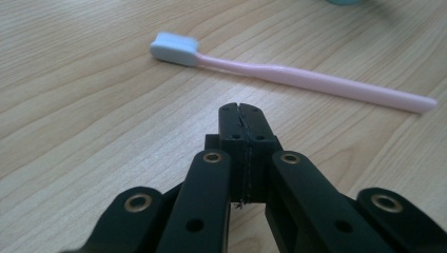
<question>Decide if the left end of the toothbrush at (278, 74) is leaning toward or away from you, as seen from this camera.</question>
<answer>Toward</answer>
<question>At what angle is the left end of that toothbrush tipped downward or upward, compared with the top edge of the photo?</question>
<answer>12° up</answer>
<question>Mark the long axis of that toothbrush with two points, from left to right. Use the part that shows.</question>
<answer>(150, 46) and (434, 108)</answer>
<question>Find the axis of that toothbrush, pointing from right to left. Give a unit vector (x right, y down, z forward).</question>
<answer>[-0.98, -0.18, -0.12]</answer>
